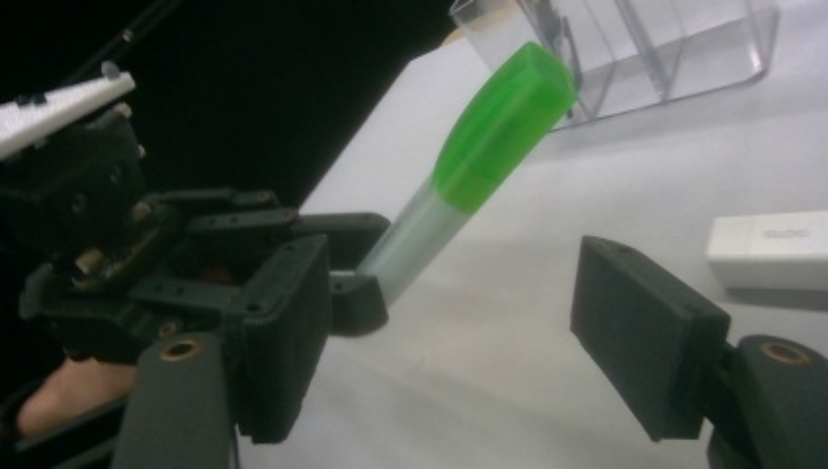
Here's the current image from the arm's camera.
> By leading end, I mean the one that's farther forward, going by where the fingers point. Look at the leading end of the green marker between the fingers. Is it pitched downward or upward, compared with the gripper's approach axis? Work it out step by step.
Ends: lower (374, 293); upper (554, 58)
Axis, upper to lower (right, down, forward): (-0.46, 0.61, 0.64)
Fingers: (-0.01, -0.29, 0.96)
Result: Down
